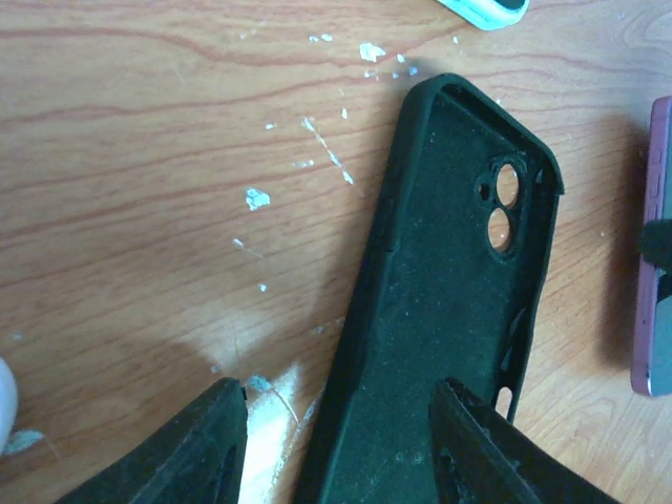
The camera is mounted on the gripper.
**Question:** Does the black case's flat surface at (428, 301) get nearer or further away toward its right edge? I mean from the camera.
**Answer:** further away

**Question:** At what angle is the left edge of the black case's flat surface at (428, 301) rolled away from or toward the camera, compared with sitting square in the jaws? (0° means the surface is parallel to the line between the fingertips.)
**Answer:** toward the camera by 34 degrees

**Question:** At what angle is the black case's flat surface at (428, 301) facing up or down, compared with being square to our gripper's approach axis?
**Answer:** up by 22 degrees

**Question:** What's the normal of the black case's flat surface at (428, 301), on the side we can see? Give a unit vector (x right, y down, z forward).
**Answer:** [0.55, 0.04, -0.84]

